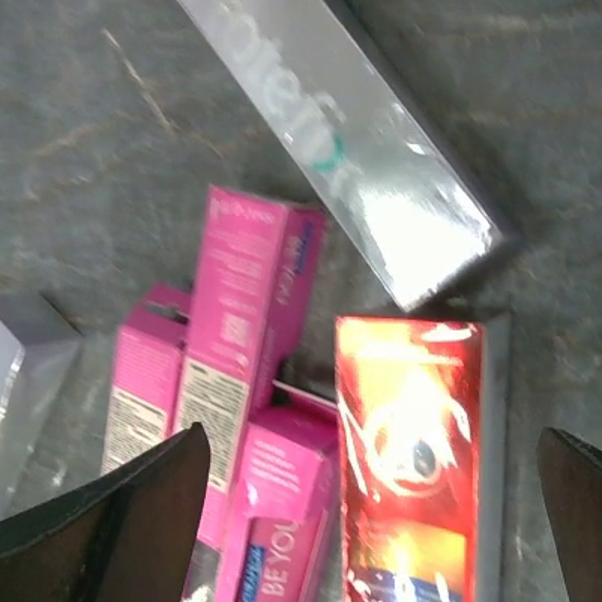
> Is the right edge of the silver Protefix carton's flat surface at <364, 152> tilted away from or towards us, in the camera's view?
Towards
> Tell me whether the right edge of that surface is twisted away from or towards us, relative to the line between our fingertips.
Towards
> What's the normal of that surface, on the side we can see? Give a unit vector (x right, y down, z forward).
x=-0.52, y=0.09, z=-0.85
